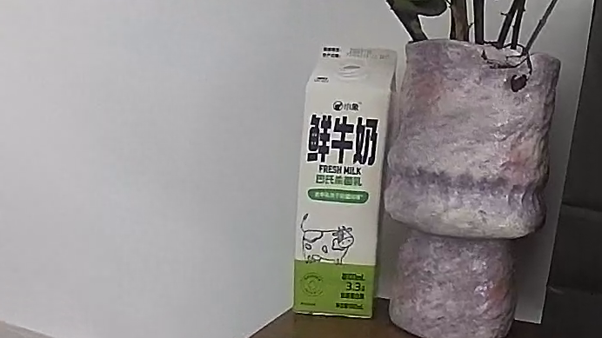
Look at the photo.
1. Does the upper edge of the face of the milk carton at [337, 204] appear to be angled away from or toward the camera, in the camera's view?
toward
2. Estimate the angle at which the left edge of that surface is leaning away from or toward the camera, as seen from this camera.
9° away
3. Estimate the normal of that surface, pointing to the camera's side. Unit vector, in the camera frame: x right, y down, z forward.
x=-0.22, y=0.10, z=-0.97
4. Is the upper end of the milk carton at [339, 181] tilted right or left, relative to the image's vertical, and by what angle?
3° right
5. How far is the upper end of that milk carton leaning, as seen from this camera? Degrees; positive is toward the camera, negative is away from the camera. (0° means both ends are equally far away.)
7
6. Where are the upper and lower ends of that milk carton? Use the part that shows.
[350, 46] and [335, 317]
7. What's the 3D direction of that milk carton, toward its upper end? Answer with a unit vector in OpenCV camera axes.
x=0.03, y=-0.99, z=-0.10
